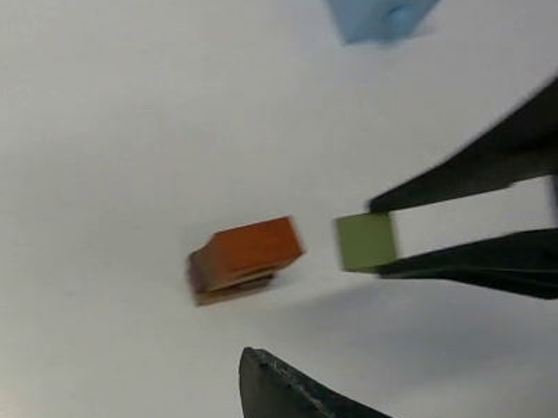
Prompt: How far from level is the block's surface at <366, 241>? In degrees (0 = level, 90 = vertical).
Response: 33°.

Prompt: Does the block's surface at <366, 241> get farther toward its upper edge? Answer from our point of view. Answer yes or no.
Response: Yes.

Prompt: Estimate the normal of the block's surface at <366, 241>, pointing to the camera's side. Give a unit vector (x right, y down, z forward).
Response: (-0.13, -0.36, -0.93)

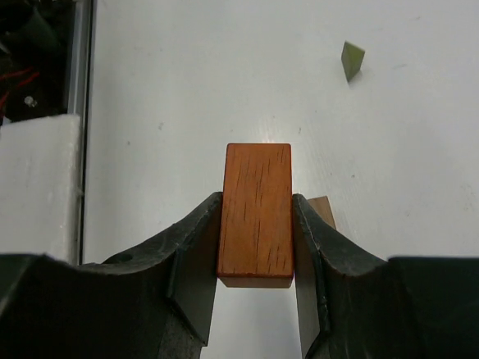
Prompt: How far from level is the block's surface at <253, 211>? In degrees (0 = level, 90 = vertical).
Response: 8°.

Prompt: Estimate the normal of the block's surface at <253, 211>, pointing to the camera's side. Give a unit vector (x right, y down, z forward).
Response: (-0.07, -0.49, -0.87)

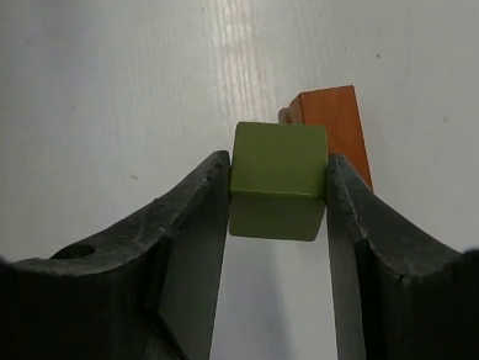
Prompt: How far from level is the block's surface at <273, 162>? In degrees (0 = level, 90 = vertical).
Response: 32°.

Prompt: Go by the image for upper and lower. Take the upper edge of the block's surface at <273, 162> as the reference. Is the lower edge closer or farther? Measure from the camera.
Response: Closer.

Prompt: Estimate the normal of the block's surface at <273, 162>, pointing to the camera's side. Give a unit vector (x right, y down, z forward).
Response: (0.02, -0.51, -0.86)

